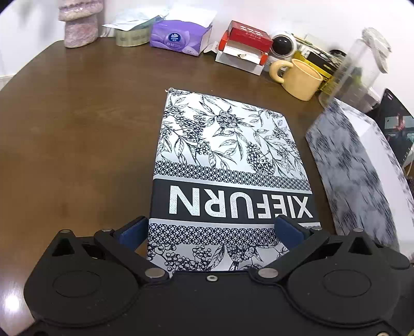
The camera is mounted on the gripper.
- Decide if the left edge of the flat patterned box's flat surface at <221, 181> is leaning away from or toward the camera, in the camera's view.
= toward the camera
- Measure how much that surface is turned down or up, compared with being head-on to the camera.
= up by 30 deg
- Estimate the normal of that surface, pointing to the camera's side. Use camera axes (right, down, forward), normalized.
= (0.26, -0.52, -0.81)
